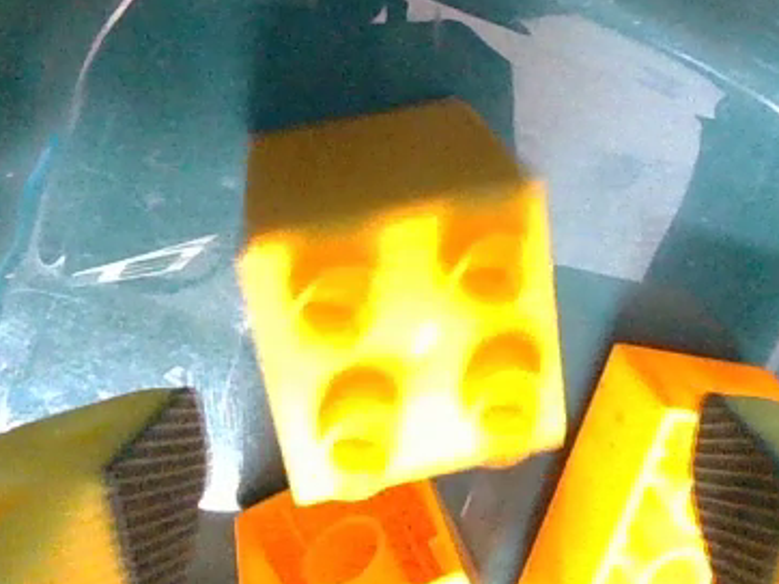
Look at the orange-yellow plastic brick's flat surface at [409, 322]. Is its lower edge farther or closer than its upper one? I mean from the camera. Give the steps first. Normal (right, down, forward): (0.15, 0.41, -0.90)
Result: farther
